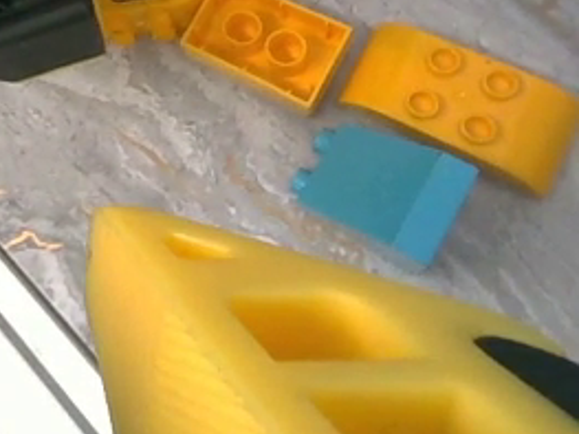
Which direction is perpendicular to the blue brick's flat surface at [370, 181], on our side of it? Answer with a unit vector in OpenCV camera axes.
x=-0.67, y=-0.44, z=-0.60

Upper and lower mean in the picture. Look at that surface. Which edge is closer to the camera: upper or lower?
the lower edge

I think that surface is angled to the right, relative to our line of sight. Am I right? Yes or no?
no

